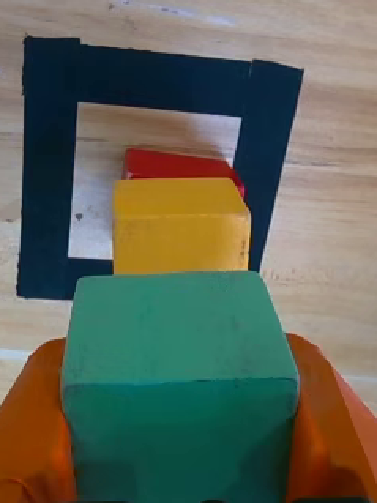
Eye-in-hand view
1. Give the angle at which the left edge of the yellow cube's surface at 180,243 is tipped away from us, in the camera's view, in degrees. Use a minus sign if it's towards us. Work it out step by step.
Normal (right, down, forward): x=0.08, y=0.31, z=-0.95
Result: -4
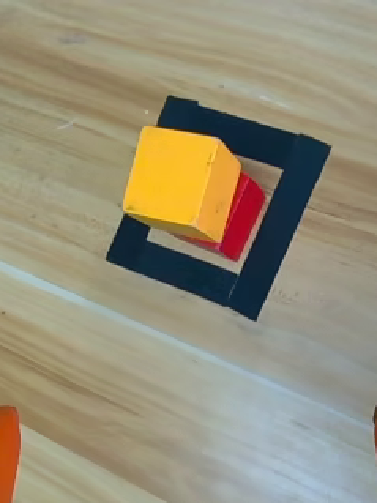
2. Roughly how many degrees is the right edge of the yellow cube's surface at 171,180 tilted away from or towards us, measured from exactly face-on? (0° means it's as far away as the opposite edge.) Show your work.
Normal (right, down, forward): x=-0.38, y=-0.16, z=-0.91
Result: 25° towards us.
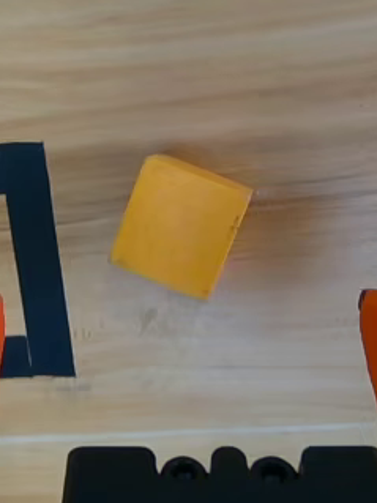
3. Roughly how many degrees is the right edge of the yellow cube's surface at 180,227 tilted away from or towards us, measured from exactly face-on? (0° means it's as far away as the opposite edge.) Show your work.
Normal (right, down, forward): x=-0.12, y=0.19, z=-0.97
Result: 8° towards us.
